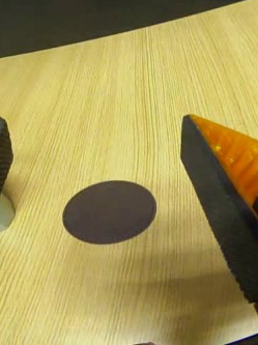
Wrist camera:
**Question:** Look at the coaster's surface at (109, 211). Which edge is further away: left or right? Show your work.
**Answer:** Normal (right, down, forward): (-0.28, -0.54, -0.80)
Result: left

